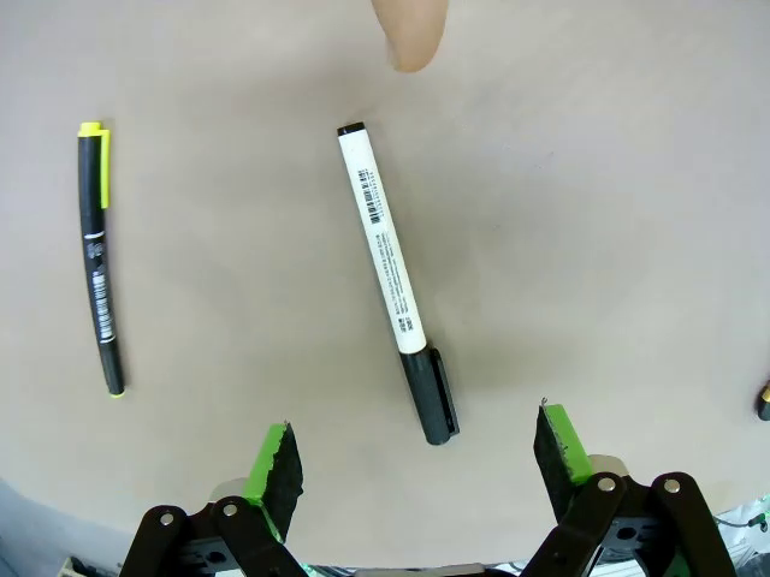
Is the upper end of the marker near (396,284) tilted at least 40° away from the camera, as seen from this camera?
No
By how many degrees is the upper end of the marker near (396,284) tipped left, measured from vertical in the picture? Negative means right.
17
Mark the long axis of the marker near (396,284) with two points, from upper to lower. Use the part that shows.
(346,125) and (444,443)
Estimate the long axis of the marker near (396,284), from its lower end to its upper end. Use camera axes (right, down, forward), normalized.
x=-0.29, y=-0.91, z=-0.31
